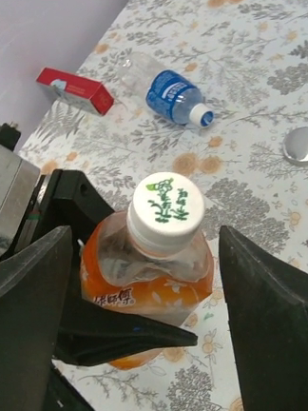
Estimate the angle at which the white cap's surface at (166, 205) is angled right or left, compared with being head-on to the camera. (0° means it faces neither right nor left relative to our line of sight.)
right by 8 deg
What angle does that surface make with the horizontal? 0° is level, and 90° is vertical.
32 deg
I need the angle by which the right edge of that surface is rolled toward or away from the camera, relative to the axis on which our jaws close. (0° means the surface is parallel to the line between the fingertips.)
away by 5 deg
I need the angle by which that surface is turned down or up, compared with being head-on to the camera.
up by 28 deg
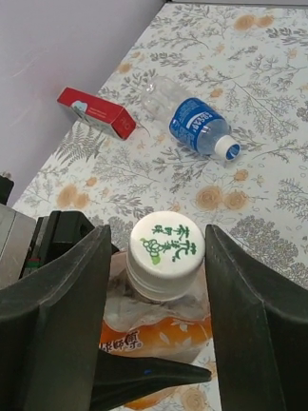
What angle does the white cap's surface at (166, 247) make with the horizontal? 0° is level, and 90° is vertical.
31 deg
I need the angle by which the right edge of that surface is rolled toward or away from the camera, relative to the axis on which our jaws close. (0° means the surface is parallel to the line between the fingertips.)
away by 4 deg
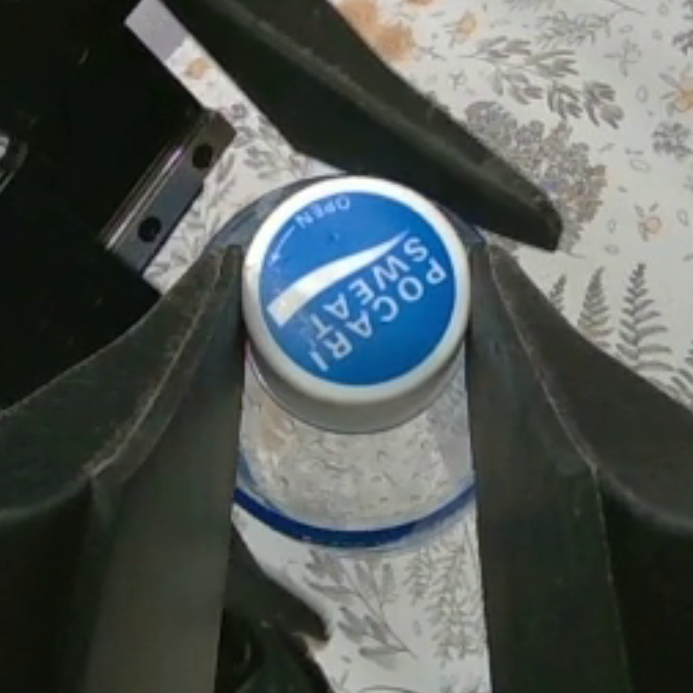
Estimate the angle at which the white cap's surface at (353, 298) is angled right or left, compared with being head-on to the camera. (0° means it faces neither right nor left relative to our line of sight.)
right by 2 deg
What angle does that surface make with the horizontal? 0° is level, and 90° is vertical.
37 deg
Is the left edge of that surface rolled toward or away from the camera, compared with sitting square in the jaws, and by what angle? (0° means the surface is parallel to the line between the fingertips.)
toward by 3 deg
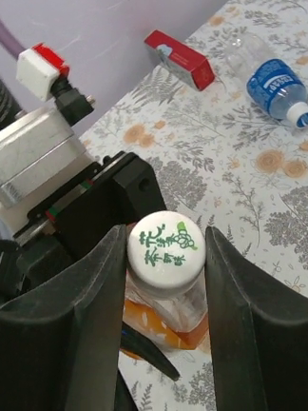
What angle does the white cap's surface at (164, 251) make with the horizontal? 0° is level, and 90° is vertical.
25 deg
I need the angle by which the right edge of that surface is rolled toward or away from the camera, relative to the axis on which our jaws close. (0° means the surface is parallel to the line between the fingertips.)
toward by 2 deg
